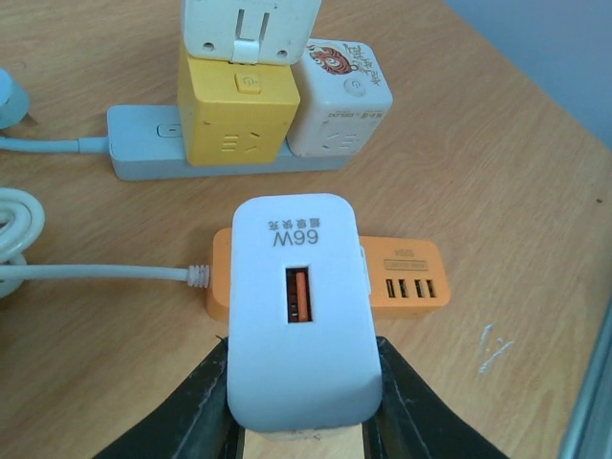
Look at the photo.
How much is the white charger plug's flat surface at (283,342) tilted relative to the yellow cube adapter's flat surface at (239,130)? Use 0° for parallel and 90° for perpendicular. 82 degrees
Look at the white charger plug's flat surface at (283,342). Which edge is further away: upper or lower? upper
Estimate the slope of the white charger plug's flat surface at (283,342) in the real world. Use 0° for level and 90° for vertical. 18 degrees
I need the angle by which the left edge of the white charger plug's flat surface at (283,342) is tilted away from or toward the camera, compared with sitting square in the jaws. 2 degrees toward
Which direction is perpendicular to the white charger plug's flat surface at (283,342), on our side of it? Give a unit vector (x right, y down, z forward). (0.03, -0.51, -0.86)
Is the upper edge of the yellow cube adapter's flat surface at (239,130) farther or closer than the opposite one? closer
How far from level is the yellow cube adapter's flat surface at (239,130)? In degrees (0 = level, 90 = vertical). 90 degrees
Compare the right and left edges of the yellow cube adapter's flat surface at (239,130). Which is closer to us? left
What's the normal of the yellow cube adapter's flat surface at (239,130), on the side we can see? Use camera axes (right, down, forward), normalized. (0.27, 0.90, -0.35)
